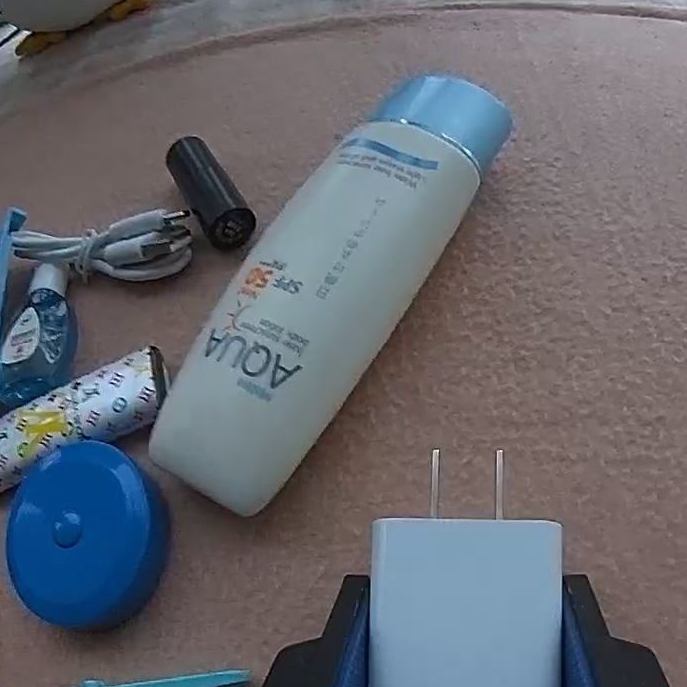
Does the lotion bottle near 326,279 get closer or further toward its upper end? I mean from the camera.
Further

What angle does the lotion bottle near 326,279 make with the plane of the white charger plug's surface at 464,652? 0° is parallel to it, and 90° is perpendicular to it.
1°

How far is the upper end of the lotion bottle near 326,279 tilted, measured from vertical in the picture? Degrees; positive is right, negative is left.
34

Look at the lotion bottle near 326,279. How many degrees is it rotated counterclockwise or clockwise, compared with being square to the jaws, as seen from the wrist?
31° clockwise

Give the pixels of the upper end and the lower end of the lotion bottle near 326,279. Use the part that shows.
475,82 and 196,490

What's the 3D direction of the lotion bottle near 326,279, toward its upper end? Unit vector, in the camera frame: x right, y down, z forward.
[0.50, -0.81, 0.31]

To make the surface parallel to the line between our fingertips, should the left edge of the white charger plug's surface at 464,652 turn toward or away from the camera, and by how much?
0°

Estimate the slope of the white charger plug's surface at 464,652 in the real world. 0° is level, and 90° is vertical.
4°

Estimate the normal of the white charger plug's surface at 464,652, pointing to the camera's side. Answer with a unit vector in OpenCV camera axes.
[-0.17, -0.47, -0.87]

